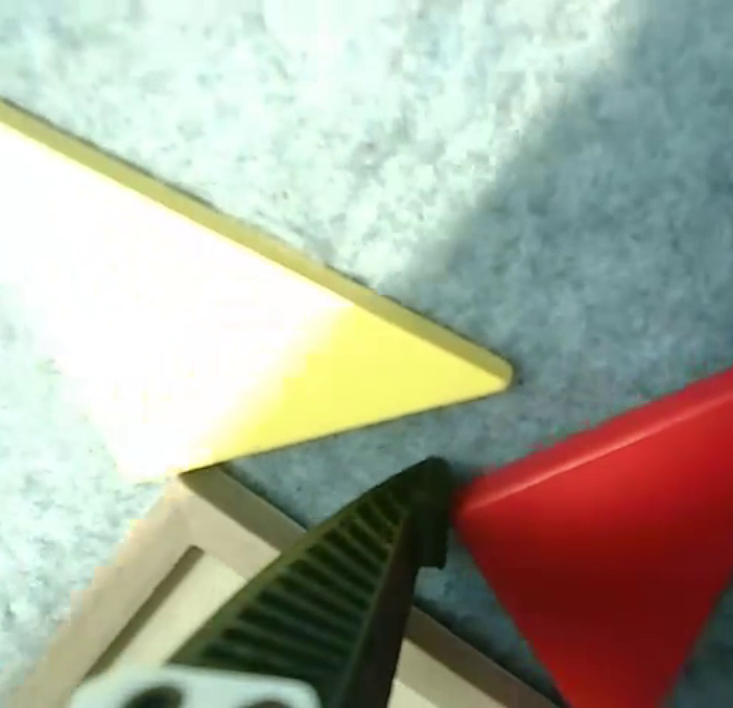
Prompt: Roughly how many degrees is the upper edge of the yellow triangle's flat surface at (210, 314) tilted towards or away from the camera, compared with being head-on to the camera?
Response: Towards the camera by 20 degrees.

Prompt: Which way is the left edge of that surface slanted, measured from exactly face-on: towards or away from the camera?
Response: Away from the camera.

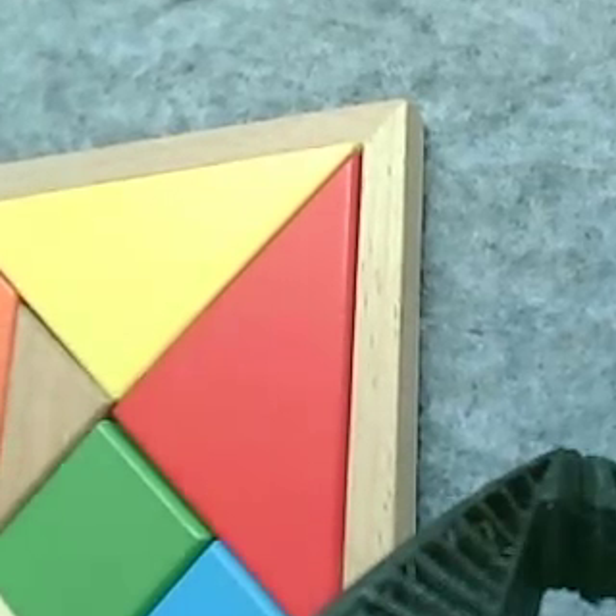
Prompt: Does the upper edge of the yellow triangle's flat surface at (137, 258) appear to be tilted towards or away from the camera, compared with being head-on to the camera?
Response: Away from the camera.

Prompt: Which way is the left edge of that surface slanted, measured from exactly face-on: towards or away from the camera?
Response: Away from the camera.

